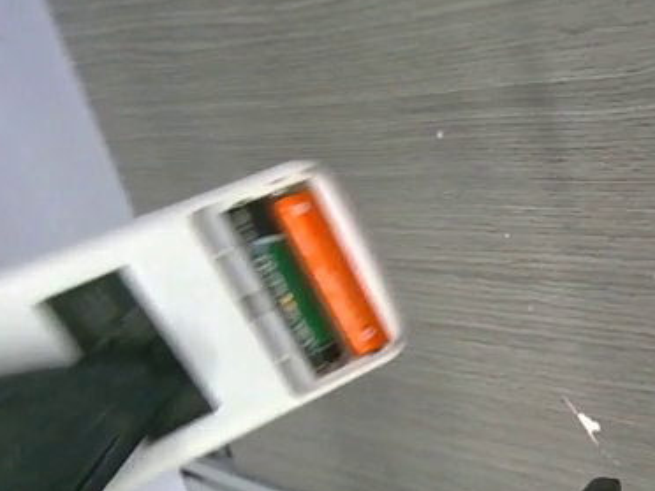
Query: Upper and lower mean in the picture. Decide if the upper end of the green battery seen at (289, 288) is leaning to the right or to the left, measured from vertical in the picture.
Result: Left.
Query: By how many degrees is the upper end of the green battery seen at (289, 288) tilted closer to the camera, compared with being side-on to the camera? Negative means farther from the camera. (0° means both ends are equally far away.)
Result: 3
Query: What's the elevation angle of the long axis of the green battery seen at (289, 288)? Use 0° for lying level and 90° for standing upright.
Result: 4°.
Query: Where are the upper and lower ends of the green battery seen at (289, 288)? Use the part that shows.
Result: (244, 205) and (331, 365)
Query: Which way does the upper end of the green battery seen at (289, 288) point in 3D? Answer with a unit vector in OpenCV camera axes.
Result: x=-0.42, y=-0.91, z=-0.02
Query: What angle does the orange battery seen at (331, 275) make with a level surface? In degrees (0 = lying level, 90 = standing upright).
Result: 5°.
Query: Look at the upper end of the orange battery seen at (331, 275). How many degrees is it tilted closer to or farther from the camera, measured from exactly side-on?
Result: 2° closer.
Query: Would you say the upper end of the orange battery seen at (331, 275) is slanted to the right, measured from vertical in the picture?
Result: No.
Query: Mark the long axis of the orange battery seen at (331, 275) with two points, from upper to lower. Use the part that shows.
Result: (285, 193) and (374, 351)
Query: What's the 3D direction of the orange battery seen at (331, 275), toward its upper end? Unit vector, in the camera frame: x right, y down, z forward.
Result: x=-0.45, y=-0.89, z=0.01
